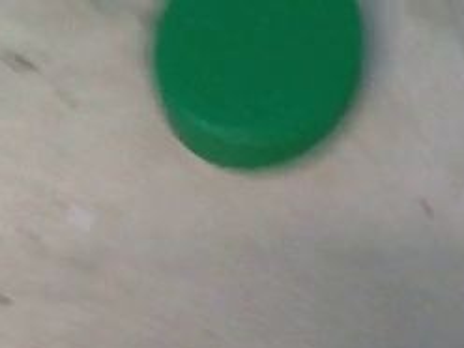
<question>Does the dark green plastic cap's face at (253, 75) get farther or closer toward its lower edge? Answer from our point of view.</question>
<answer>Closer</answer>
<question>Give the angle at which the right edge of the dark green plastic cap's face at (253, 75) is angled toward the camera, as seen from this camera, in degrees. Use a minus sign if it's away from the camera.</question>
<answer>4</answer>
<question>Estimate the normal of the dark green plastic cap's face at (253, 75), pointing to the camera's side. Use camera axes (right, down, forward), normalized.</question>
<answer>[-0.09, -0.33, -0.94]</answer>
